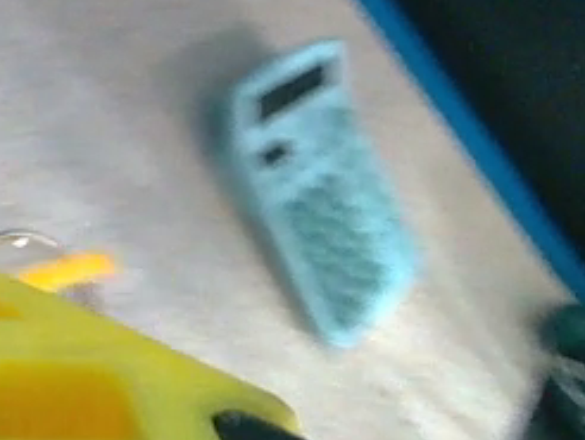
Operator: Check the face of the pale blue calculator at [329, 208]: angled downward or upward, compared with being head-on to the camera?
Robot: up
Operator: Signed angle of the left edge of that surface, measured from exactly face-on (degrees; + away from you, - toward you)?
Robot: -56
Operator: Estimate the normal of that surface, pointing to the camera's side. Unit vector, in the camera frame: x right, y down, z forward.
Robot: [0.80, -0.18, -0.57]
